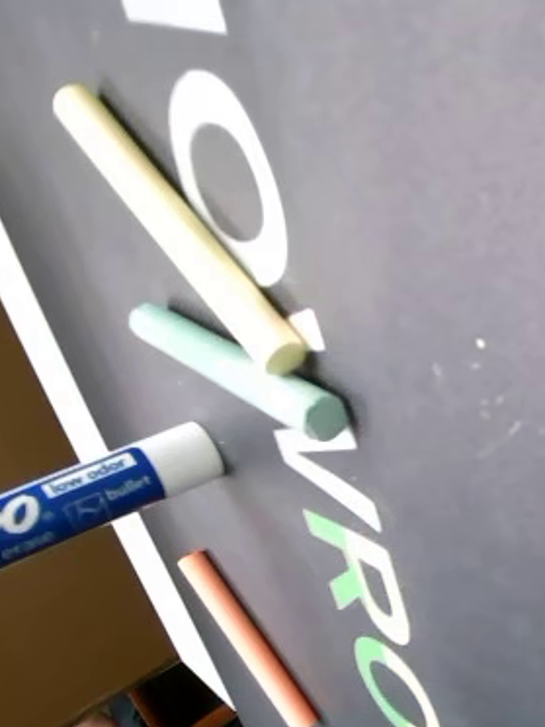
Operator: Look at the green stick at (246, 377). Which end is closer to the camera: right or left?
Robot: right
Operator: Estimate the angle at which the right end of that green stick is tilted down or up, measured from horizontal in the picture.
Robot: 30° down
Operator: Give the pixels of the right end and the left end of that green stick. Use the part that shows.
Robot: (346, 435) and (132, 311)
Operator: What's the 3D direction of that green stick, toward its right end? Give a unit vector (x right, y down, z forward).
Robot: [0.45, 0.25, -0.86]
